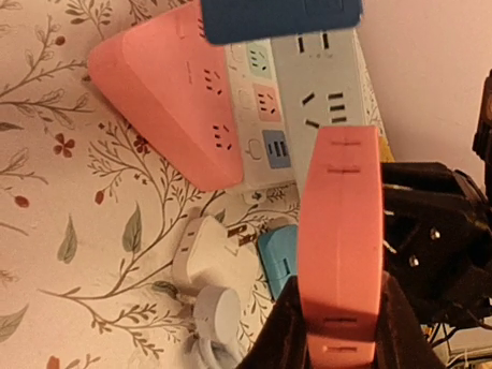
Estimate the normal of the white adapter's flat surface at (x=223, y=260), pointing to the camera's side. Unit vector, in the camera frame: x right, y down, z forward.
(0.85, -0.16, -0.49)
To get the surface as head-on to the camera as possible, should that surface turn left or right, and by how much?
turn it 55° left
